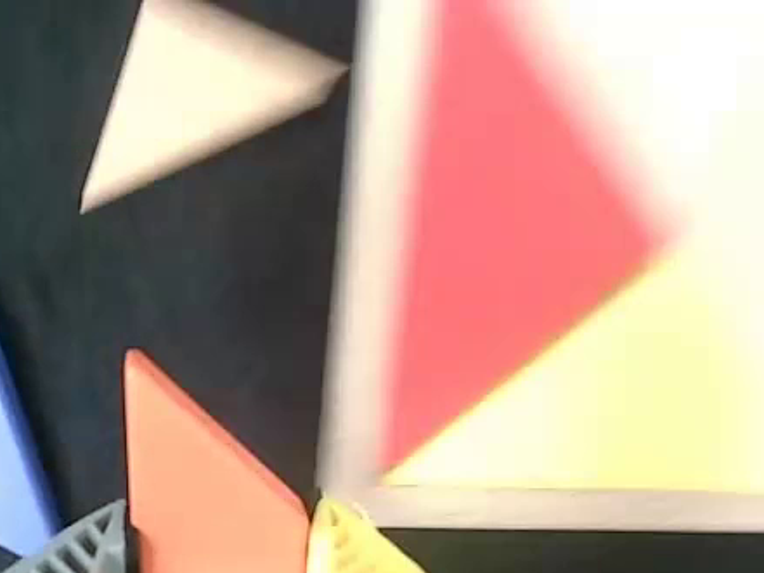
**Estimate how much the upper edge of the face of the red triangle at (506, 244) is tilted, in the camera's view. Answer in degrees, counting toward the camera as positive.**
15

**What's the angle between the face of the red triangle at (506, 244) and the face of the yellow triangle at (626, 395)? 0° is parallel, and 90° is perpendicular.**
2°

